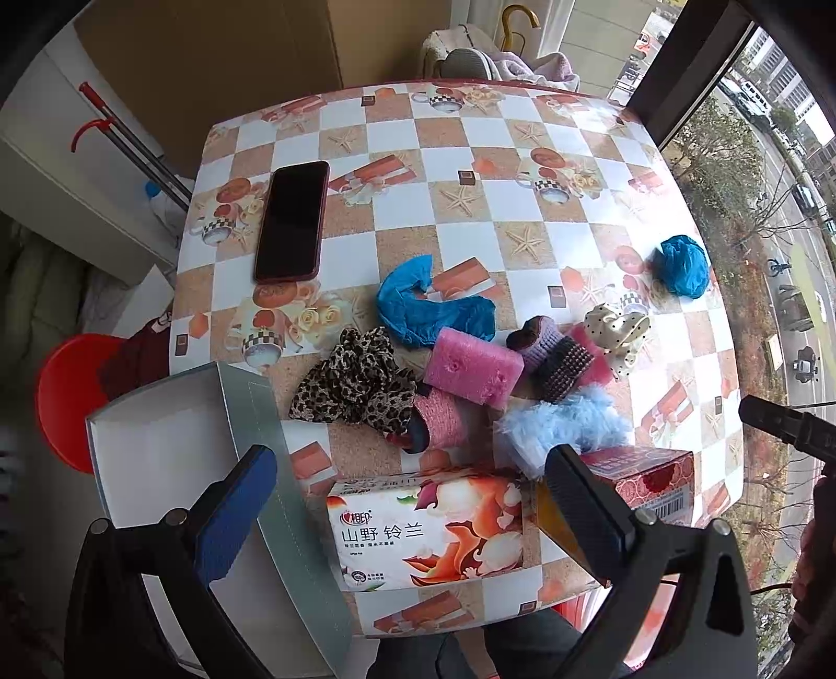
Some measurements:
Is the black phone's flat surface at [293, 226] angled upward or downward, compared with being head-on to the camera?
Up

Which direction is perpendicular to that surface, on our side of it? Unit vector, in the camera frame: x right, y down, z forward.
(0.03, -0.19, -0.98)

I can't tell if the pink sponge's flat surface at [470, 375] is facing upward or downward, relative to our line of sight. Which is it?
Down

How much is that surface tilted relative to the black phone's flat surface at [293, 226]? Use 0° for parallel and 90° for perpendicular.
38 degrees

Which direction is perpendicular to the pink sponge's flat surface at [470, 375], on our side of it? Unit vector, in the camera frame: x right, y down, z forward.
(-0.24, 0.39, -0.89)

